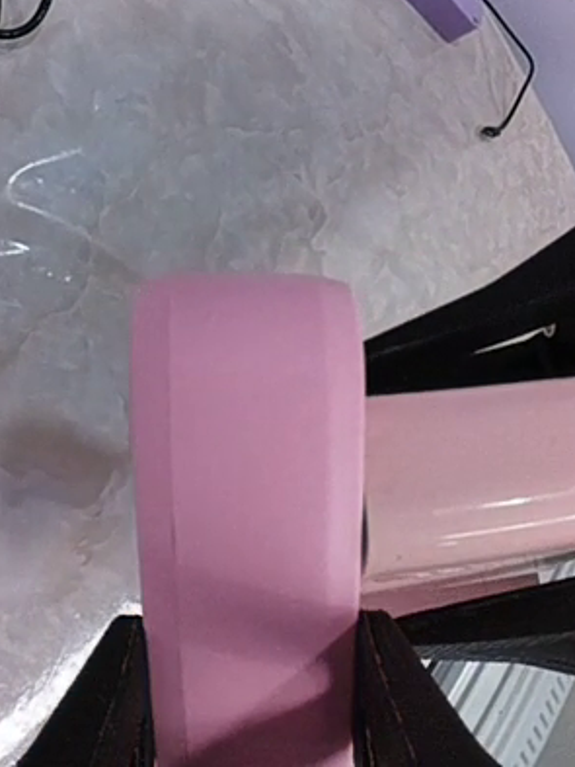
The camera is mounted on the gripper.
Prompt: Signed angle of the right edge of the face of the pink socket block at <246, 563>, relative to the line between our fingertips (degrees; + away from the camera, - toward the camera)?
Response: 2

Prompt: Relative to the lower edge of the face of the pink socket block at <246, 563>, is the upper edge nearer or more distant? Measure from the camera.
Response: Nearer.

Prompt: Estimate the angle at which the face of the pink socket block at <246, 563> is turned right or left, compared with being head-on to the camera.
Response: Right by 3°.

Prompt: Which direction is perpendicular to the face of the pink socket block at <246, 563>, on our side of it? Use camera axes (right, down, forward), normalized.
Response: (0.10, 0.09, -0.99)

